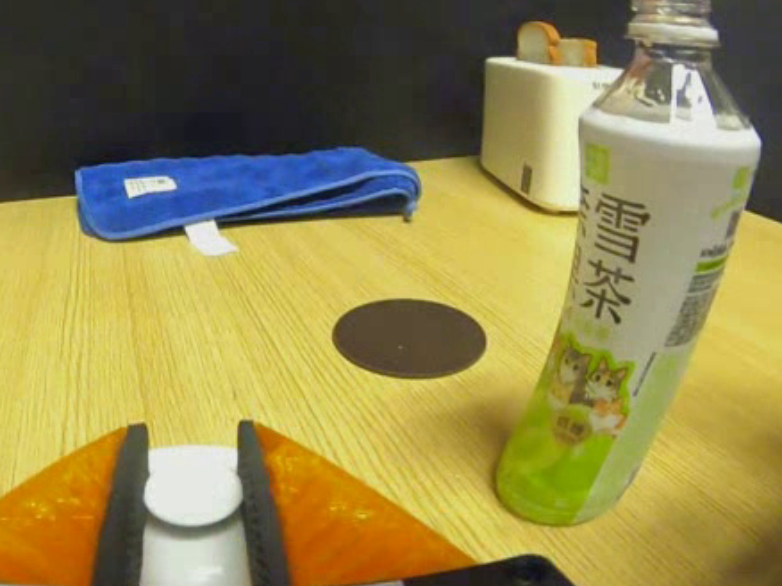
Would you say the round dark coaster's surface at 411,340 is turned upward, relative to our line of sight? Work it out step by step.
Normal (right, down, forward): (0.05, -0.88, -0.48)
Result: Yes
